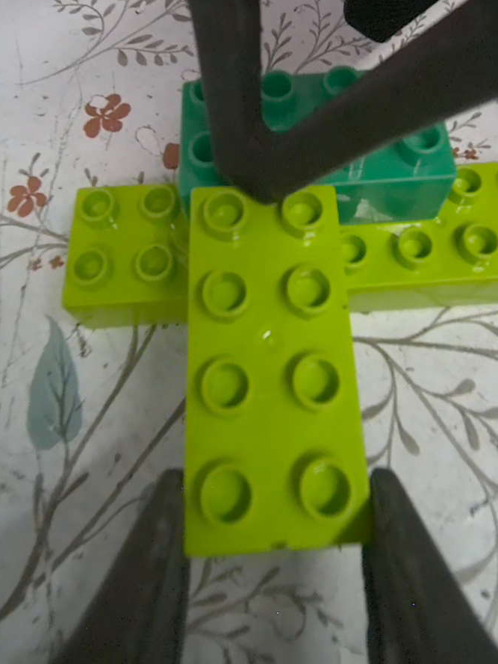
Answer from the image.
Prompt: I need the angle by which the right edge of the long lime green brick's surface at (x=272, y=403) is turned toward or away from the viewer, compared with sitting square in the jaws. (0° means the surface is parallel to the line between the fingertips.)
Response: 2 deg away

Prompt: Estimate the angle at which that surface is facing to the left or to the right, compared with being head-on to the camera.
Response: 0 deg

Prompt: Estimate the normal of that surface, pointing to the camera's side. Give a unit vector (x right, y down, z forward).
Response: (-0.04, -0.26, -0.97)

